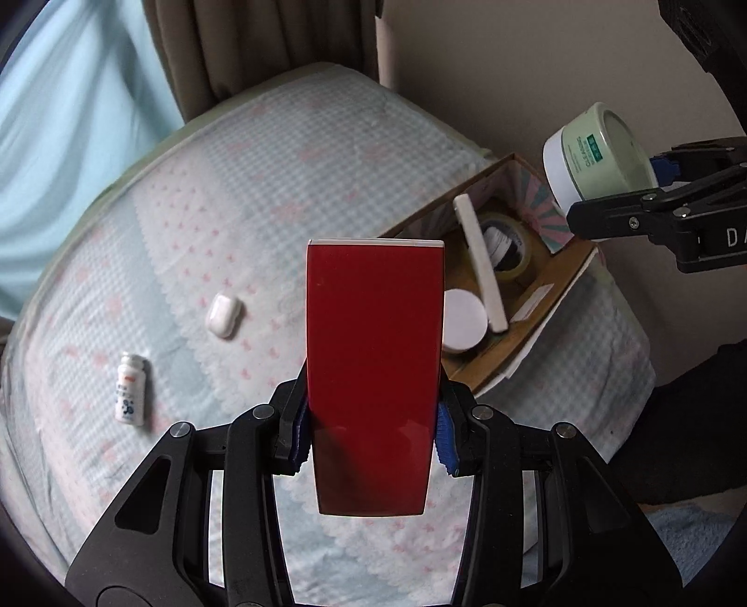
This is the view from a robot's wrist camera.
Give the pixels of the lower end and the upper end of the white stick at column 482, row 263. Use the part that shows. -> column 500, row 333 and column 459, row 194
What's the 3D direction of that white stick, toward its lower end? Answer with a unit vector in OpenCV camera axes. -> [0.27, 0.96, 0.02]
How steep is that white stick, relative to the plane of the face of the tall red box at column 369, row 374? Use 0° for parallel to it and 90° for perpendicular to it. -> 4 degrees
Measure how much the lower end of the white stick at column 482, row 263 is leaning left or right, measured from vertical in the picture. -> 16 degrees right
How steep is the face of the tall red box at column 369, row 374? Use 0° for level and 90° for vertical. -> 21 degrees
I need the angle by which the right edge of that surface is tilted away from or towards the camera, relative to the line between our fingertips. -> 0 degrees
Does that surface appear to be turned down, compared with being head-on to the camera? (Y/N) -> Y
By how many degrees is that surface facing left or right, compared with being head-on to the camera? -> 1 degree left
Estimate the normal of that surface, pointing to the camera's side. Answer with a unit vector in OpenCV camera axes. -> [0.01, 0.08, -1.00]
